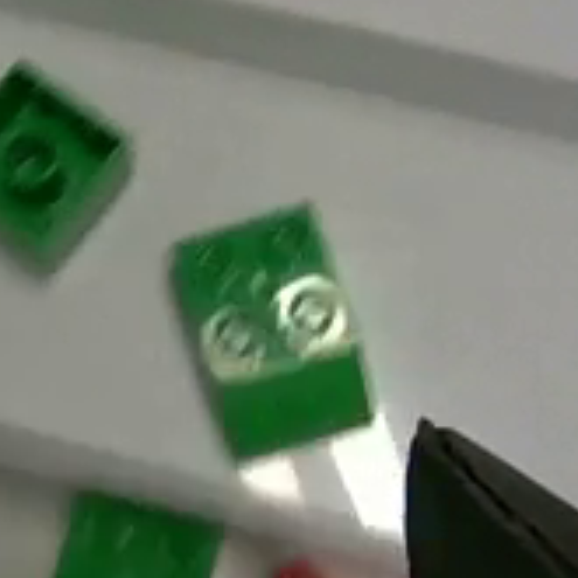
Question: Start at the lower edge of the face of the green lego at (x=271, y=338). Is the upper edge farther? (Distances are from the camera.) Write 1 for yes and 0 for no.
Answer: 1

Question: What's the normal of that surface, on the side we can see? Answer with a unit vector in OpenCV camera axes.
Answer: (0.06, -0.30, -0.95)

